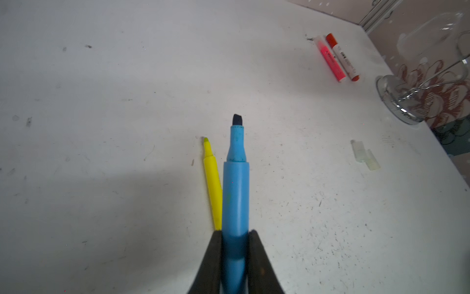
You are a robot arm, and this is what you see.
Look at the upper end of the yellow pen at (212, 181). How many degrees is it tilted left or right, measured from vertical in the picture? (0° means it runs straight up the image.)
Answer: Left by 9 deg
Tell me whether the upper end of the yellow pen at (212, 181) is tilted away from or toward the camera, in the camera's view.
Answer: Away
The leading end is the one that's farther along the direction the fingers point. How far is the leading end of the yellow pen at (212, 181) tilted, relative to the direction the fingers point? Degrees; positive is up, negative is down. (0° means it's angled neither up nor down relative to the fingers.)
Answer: 41
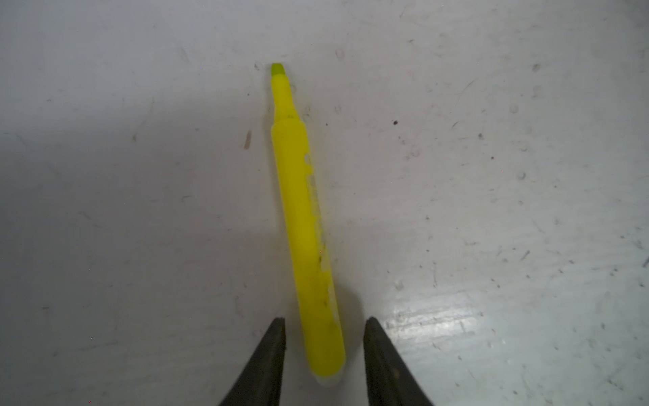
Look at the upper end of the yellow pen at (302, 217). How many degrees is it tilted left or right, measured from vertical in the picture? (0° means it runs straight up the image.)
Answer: Left by 11 deg
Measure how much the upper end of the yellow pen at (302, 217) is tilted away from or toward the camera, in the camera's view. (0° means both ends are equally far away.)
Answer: 0 deg
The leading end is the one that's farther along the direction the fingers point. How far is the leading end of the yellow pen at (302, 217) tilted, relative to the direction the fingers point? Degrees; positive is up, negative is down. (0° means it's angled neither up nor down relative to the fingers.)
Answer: 60
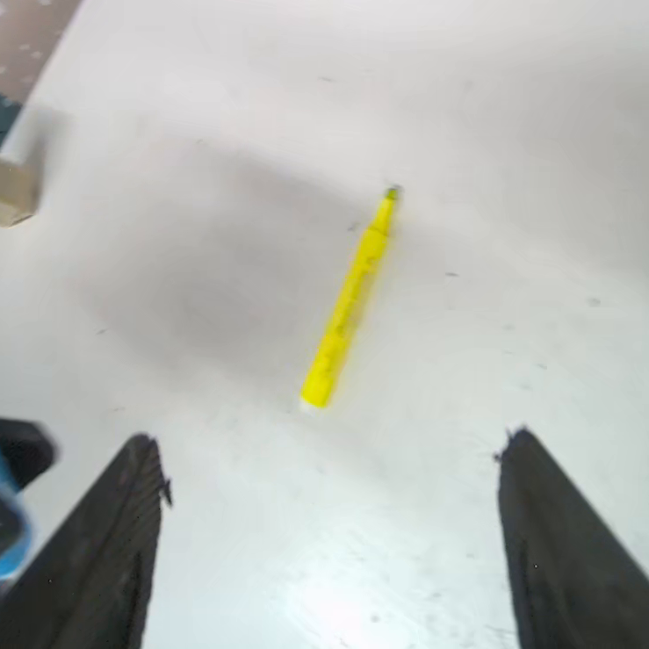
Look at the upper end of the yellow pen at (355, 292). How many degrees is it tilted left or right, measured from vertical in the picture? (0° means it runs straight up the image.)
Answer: Right by 21 deg
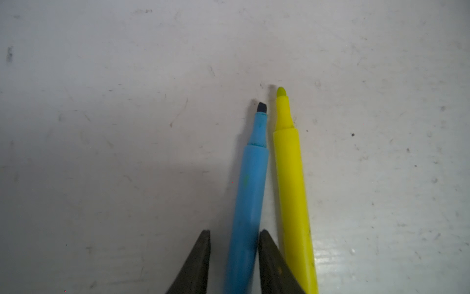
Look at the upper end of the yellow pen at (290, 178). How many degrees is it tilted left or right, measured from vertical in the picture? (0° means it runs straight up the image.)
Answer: Left by 7 deg
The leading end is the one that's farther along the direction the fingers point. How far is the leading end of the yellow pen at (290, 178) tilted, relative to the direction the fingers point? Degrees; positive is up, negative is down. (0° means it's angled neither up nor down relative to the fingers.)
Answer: 56
